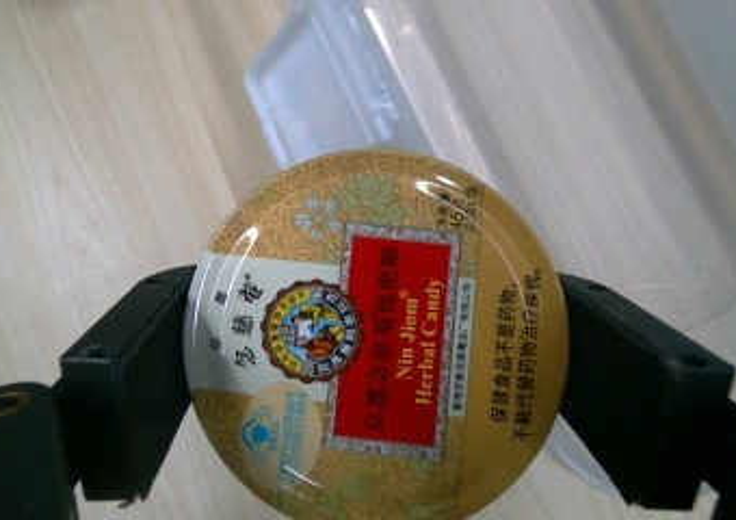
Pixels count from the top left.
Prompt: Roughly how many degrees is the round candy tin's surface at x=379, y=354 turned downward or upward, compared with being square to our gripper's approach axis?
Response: up by 19°

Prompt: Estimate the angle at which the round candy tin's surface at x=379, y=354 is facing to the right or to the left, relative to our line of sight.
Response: right by 4°

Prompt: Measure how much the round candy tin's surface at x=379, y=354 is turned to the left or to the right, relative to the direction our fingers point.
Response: left by 4°

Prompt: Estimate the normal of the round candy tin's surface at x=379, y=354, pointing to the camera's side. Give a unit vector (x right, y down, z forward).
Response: x=0.04, y=-0.03, z=-1.00

